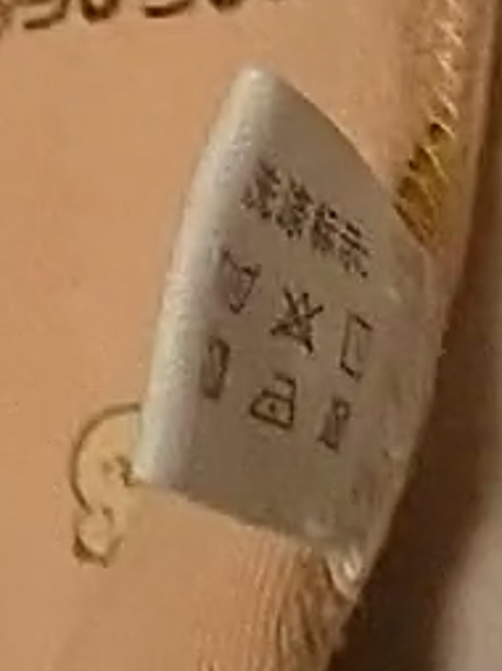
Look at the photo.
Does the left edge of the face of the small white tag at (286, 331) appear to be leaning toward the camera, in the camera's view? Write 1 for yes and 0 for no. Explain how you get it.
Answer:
Normal (right, down, forward): [0.82, 0.08, -0.57]
Result: 1
